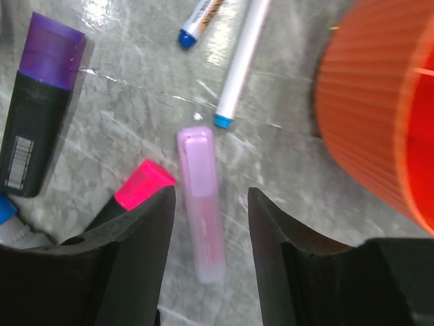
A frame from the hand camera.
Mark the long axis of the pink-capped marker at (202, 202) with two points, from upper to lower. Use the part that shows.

(193, 127) and (212, 282)

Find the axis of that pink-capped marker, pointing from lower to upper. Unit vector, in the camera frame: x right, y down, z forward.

[-0.09, -0.92, -0.37]

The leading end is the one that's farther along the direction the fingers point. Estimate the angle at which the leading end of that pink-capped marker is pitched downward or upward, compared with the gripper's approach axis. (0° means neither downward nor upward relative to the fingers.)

Up by 61 degrees.

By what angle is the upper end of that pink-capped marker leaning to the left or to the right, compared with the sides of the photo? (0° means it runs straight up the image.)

Left by 7 degrees.

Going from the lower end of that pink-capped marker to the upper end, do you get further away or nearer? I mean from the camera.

Nearer.

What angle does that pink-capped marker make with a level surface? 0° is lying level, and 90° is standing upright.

4 degrees.

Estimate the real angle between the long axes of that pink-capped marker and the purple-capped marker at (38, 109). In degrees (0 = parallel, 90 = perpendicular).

29 degrees.

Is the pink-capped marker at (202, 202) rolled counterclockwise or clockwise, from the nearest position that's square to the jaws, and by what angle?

CCW by 5 degrees.

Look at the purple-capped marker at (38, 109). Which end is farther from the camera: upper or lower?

Lower.

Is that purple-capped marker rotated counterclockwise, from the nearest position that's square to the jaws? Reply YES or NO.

NO

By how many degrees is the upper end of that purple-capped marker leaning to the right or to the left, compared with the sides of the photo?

Right by 14 degrees.

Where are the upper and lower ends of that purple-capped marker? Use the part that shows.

(60, 23) and (16, 195)

